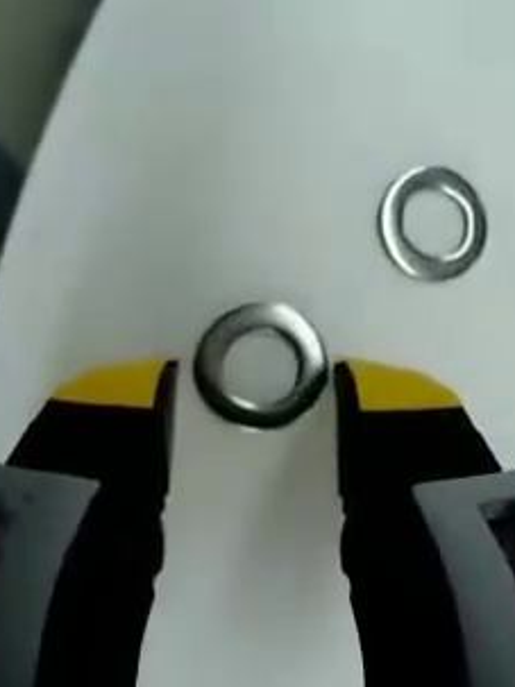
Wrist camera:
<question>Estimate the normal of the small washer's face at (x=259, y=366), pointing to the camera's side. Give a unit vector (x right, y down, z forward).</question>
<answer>x=0.01, y=0.01, z=-1.00</answer>
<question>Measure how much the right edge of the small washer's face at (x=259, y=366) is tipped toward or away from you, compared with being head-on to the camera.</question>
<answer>1° away</answer>
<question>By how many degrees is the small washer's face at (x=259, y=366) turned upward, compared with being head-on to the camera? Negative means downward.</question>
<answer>-3</answer>
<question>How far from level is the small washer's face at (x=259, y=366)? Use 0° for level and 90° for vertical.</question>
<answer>0°</answer>
